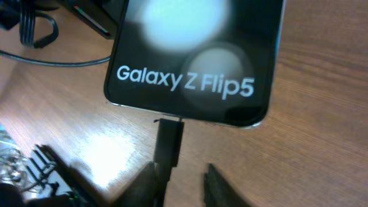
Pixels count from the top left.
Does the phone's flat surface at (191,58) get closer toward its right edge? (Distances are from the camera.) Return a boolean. True
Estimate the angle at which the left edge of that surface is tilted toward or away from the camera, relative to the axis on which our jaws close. Away from the camera by 16°.
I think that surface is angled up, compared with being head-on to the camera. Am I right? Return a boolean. True
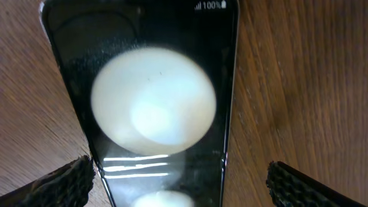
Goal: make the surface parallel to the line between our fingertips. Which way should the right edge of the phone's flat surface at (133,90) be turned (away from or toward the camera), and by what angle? Turn it toward the camera by 4°.
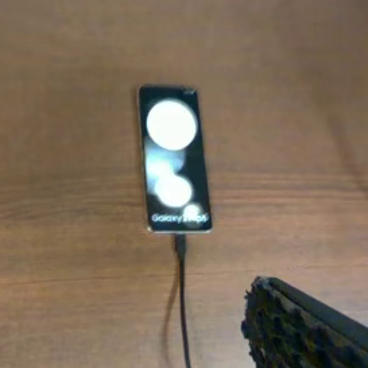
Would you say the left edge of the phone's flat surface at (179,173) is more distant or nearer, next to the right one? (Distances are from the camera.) Nearer.
